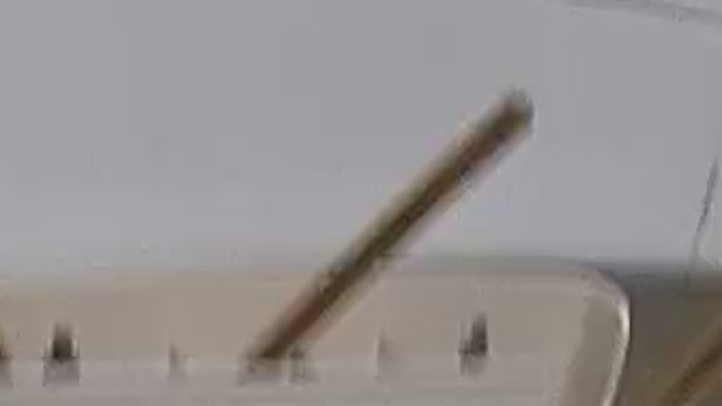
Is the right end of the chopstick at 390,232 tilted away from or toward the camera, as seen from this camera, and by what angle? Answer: 20° toward the camera.
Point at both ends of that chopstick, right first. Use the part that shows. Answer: 530,100 and 254,368
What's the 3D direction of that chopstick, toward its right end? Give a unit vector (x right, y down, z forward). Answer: x=0.66, y=-0.68, z=-0.33
